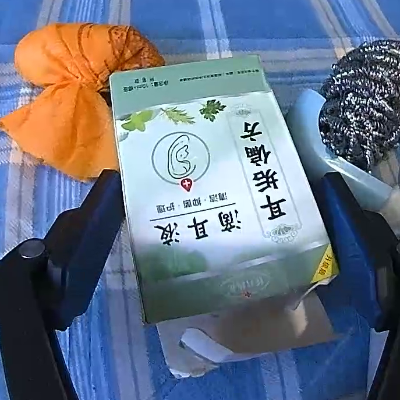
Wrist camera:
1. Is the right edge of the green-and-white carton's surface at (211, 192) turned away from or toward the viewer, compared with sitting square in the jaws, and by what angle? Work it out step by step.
Normal (right, down, forward): [0.03, -0.32, -0.95]
Line between the fingertips: [1.00, 0.01, -0.05]
Result: 4° away from the viewer
